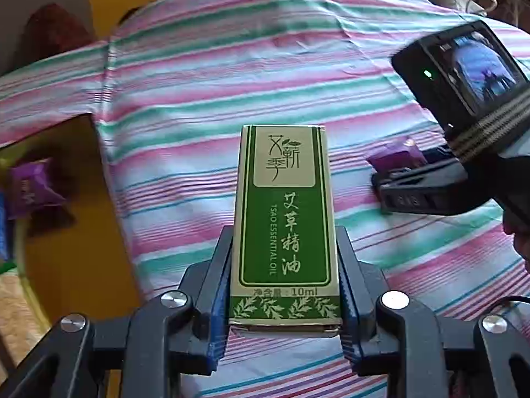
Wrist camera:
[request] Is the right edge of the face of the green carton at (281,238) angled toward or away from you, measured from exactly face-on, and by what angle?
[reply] Toward by 3°.
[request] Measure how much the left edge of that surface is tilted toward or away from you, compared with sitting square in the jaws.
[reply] Away by 3°.
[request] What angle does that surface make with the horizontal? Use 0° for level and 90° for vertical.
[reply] 13°.
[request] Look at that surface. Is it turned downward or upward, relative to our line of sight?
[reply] Up.
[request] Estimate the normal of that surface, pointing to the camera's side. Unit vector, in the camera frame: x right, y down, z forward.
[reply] x=-0.08, y=-0.44, z=-0.90
